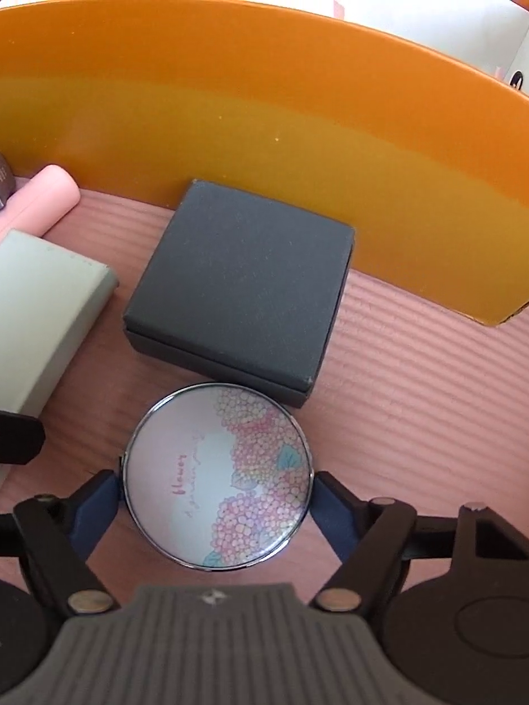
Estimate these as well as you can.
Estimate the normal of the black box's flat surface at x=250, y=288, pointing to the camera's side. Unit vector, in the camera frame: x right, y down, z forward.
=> [0.08, -0.33, -0.94]
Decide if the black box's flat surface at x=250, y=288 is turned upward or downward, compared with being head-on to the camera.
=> up
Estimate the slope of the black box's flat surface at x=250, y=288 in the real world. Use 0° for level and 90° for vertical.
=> 1°
